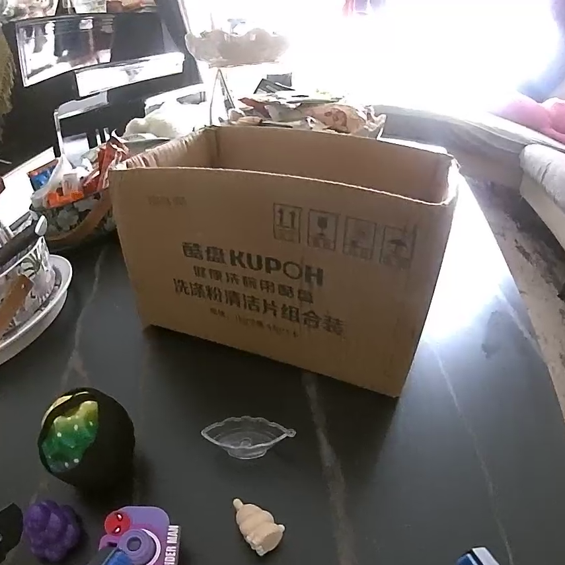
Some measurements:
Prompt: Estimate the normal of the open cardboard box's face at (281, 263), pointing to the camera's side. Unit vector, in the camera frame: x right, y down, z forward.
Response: x=-0.42, y=0.50, z=-0.76

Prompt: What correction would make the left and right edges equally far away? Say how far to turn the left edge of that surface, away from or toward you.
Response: Turn it 28 deg toward me.

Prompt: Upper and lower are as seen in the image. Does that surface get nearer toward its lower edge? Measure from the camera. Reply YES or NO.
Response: NO

